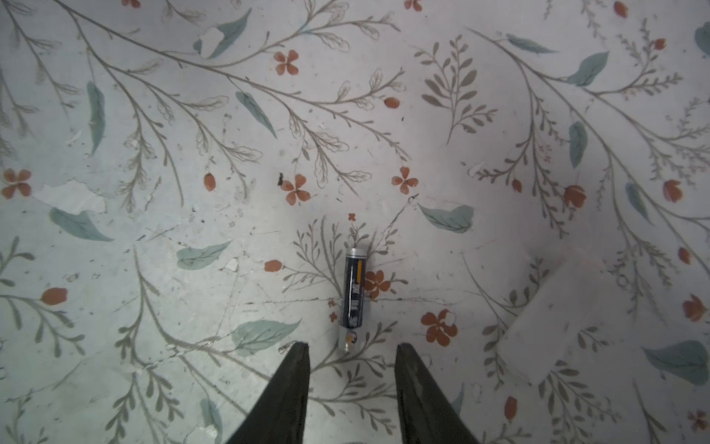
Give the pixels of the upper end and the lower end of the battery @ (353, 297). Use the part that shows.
(356, 247) and (349, 353)
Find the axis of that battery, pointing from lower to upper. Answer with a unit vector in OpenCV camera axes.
x=0.07, y=-1.00, z=-0.01
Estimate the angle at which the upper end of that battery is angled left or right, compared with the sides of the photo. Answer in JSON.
{"direction": "right", "degrees": 4}
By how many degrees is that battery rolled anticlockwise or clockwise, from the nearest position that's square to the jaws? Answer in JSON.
{"direction": "clockwise", "degrees": 4}
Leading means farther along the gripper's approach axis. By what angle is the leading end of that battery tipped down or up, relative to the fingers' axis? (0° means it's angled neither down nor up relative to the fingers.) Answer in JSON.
{"direction": "up", "degrees": 63}
